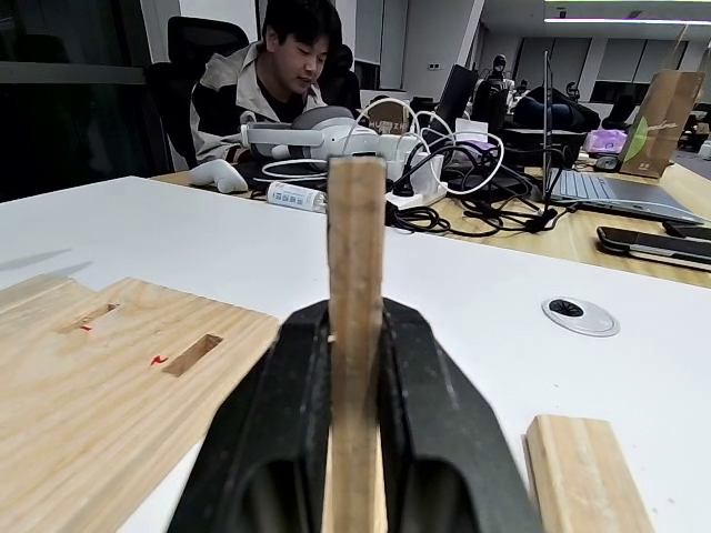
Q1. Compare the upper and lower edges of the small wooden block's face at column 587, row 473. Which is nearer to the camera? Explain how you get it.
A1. Normal (right, down, forward): [0.03, -0.88, -0.47]
Result: lower

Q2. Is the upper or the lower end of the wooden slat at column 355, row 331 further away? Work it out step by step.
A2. Ends: lower column 355, row 532; upper column 354, row 158
Axis, upper to lower (right, down, forward): [0.00, 0.99, 0.17]
Result: lower

